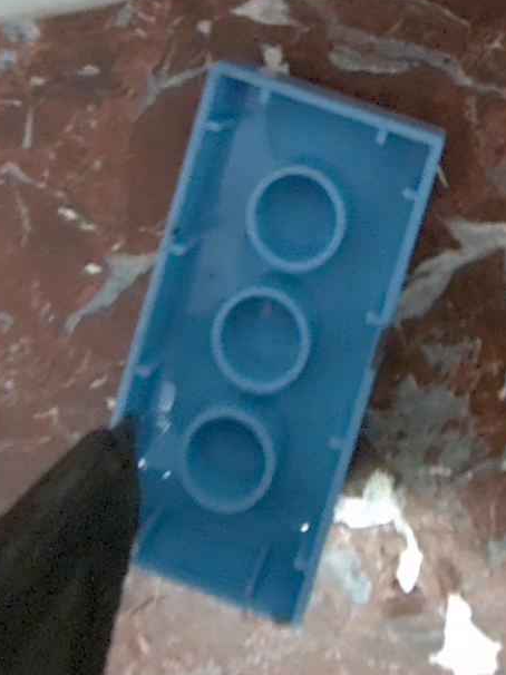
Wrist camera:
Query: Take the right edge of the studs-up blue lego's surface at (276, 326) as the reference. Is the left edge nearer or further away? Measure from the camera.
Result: further away
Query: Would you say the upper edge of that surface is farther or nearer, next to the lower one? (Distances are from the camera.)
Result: nearer
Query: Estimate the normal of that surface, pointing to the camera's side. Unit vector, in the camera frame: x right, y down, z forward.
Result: [-0.24, 0.33, -0.91]
